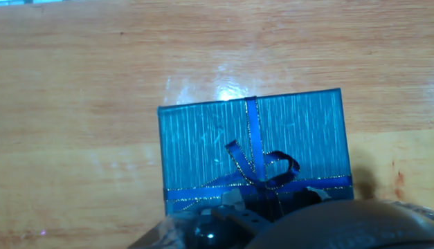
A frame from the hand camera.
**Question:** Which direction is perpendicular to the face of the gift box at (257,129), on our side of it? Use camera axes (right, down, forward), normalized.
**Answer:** [-0.08, -0.08, -0.99]

